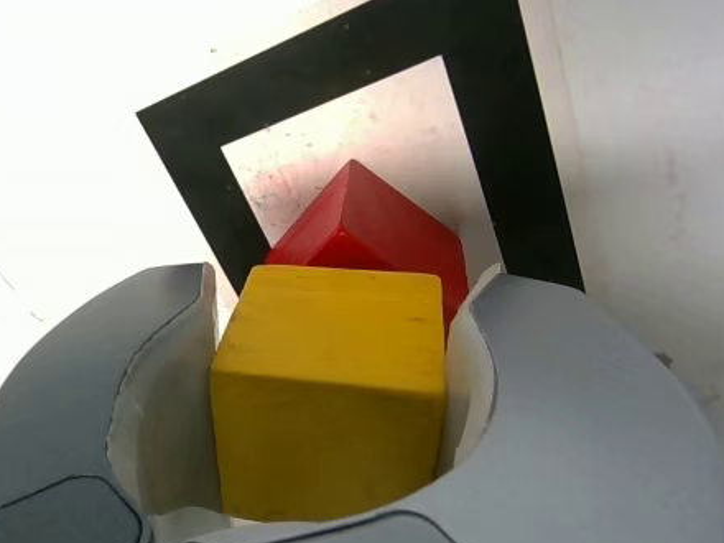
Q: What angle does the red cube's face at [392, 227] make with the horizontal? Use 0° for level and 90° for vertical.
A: 89 degrees
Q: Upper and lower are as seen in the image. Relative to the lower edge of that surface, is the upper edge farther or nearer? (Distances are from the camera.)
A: farther
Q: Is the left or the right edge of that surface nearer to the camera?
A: the left edge
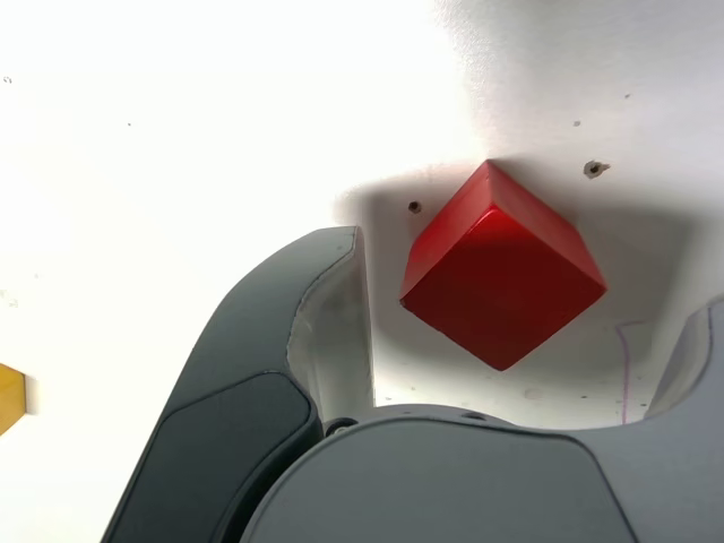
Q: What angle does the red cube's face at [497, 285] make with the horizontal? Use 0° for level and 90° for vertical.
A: 5 degrees
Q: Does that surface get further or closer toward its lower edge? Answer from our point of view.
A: further
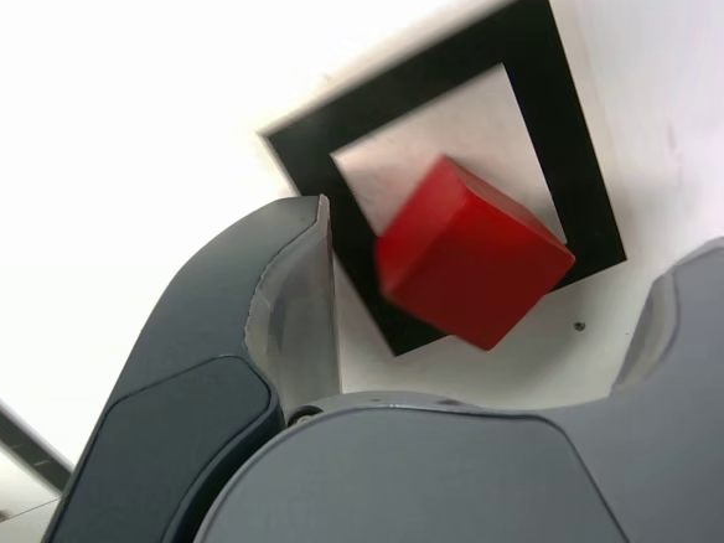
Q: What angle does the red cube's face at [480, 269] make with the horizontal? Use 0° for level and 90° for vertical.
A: 2 degrees
